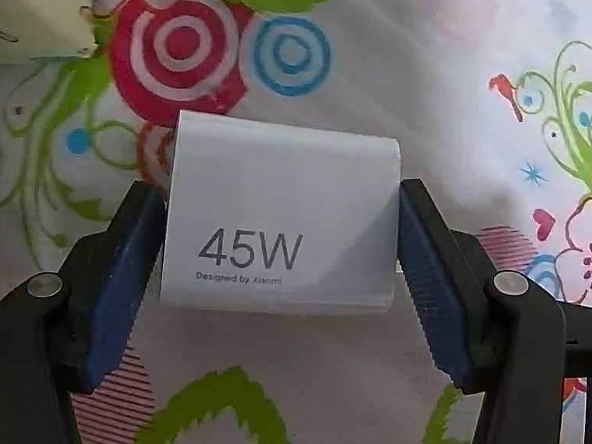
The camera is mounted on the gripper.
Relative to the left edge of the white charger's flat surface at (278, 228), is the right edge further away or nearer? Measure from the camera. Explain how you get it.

Normal (right, down, forward): x=0.26, y=0.02, z=-0.96
Result: further away

